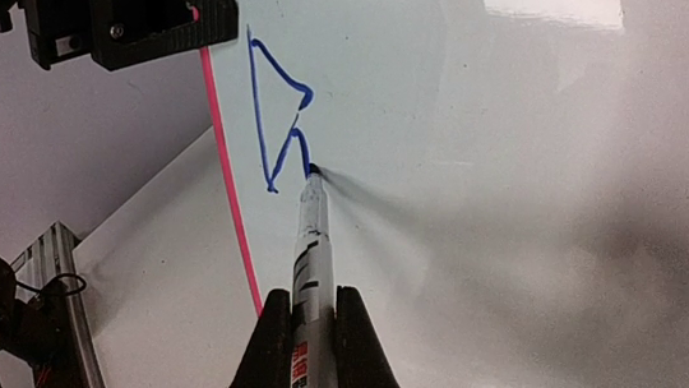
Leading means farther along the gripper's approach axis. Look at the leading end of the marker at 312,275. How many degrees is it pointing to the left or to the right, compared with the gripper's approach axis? 0 deg
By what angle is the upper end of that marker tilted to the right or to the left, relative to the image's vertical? 0 deg
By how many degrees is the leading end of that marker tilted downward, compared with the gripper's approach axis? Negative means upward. 11
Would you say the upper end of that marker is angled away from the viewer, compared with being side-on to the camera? yes
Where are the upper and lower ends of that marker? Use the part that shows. 313,164 and 311,387
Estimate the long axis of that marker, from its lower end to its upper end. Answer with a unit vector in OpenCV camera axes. [-0.06, -0.50, 0.86]
